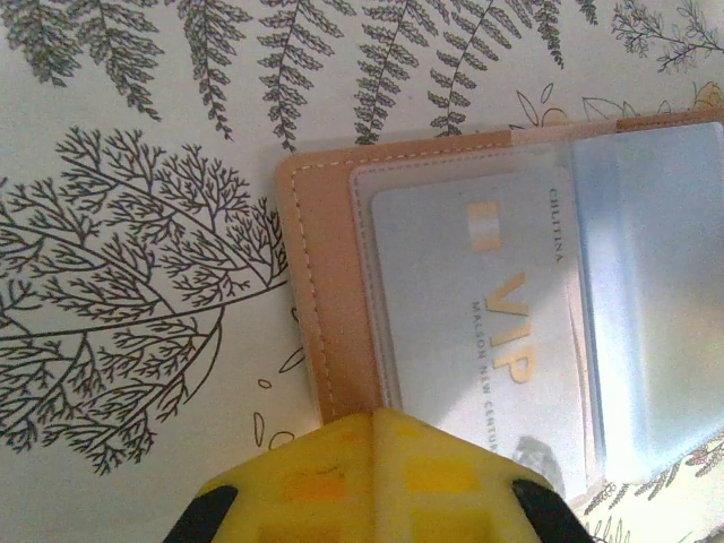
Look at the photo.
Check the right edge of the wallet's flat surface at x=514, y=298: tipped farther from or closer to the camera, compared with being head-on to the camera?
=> farther
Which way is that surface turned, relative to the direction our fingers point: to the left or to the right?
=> right
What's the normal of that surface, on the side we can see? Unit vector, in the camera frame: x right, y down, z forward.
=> x=0.36, y=0.05, z=-0.93
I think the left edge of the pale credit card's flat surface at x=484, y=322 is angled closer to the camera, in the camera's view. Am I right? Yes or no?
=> yes
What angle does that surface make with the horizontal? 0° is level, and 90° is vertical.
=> 2 degrees
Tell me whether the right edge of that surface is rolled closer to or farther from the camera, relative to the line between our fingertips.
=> farther
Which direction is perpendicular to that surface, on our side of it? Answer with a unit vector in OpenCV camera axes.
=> x=0.37, y=0.05, z=-0.93
